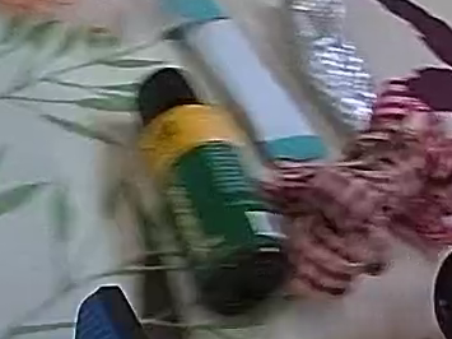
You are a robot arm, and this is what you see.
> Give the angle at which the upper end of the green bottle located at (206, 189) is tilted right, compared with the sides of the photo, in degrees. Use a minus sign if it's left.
-24
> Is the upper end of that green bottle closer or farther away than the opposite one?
farther away
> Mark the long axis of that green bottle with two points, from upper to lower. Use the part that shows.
(152, 73) and (255, 306)
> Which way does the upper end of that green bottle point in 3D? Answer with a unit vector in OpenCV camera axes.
[-0.35, -0.69, 0.63]
